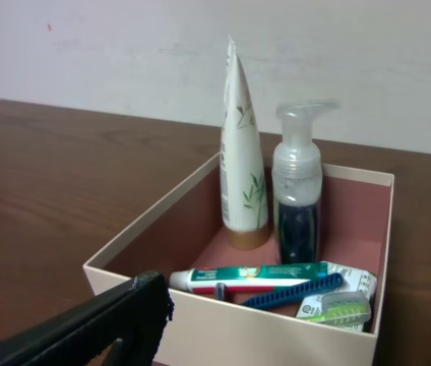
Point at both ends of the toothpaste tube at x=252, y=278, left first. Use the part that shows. x=169, y=284 and x=328, y=272
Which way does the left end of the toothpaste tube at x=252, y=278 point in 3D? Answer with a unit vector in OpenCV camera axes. x=-0.94, y=0.09, z=0.34
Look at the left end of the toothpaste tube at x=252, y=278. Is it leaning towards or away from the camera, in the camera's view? Away
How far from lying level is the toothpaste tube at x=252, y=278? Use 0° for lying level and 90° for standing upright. 9 degrees
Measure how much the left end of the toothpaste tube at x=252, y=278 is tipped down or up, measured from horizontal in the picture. 4 degrees down
